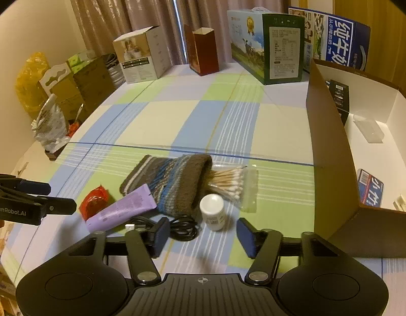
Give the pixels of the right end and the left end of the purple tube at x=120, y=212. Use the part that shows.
x=152, y=194 and x=88, y=229
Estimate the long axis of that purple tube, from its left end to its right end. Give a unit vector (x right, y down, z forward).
(0.84, -0.42, 0.33)
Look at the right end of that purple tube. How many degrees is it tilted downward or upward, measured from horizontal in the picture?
28 degrees up.
